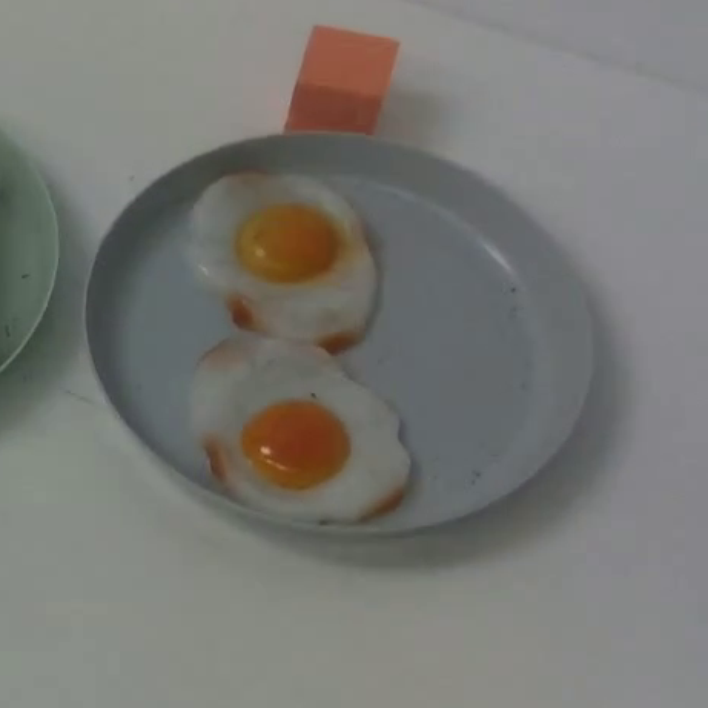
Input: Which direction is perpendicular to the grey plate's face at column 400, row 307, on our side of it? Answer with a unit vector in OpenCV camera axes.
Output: [0.28, -0.55, -0.79]
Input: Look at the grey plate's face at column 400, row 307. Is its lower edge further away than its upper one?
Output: no
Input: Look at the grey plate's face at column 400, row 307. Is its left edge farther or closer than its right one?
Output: closer
